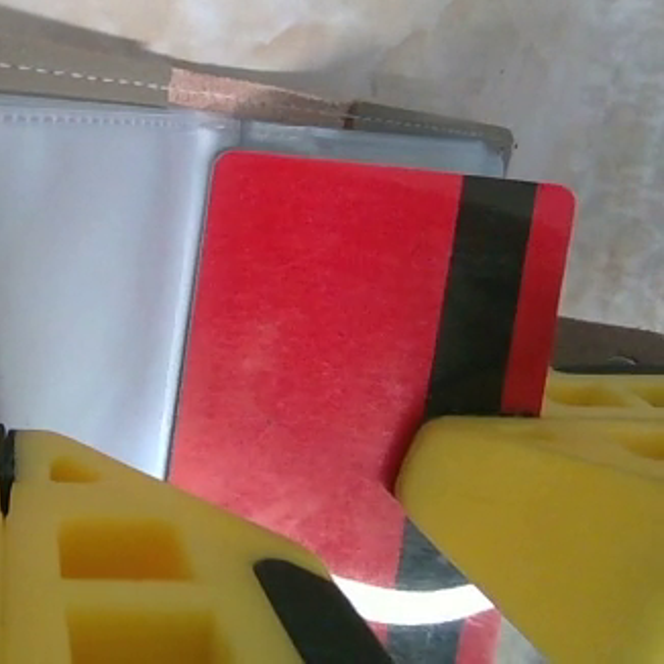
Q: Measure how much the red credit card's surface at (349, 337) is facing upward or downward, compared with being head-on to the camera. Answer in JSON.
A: {"direction": "down", "degrees": 18}
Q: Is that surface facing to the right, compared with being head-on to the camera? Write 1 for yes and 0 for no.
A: 1
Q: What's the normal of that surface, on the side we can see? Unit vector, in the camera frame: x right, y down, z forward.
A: [0.34, 0.29, -0.90]
